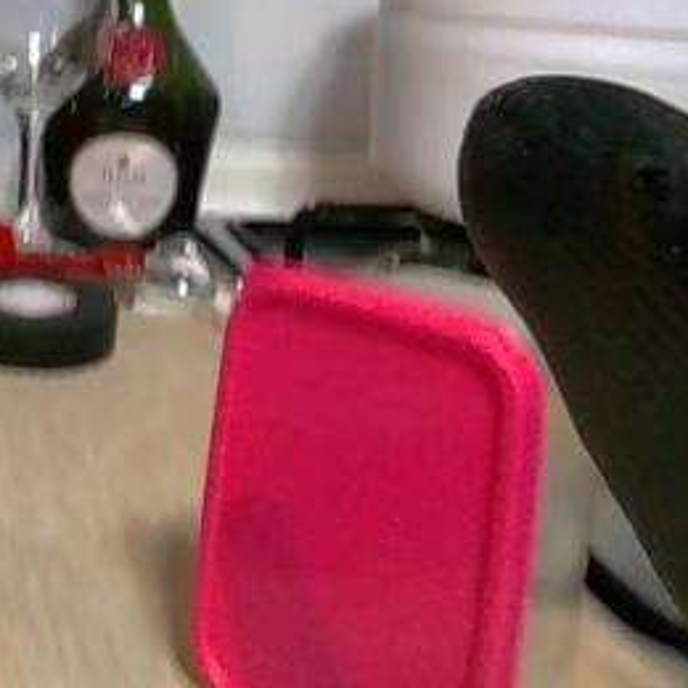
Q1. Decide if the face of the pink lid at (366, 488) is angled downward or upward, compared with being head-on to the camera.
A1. Down.

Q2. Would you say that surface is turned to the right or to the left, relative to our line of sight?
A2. Left.

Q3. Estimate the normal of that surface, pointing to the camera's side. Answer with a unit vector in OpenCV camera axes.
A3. [-0.48, 0.15, -0.86]

